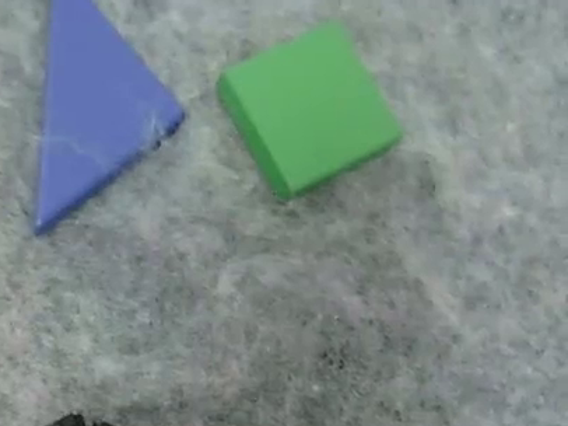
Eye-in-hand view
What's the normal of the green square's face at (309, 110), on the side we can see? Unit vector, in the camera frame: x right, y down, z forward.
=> (0.38, -0.32, -0.87)
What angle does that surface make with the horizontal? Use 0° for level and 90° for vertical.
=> 2 degrees
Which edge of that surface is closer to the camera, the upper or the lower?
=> Lower
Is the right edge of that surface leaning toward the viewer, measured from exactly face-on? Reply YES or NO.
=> NO
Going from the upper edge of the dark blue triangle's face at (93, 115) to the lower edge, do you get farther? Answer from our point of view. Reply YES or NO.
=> NO
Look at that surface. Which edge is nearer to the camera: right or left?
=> Left
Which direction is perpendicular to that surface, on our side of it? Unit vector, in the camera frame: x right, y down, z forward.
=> (0.41, -0.30, -0.86)
